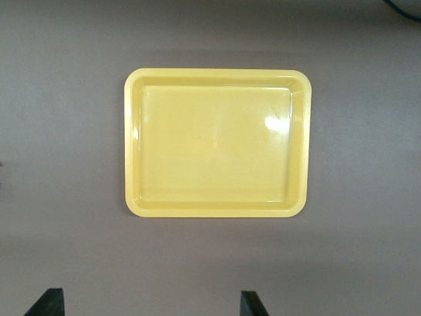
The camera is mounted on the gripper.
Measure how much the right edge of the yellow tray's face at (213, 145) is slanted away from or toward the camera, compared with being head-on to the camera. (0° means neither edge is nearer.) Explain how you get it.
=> Normal (right, down, forward): x=0.13, y=0.01, z=-0.99
Result: 8° away
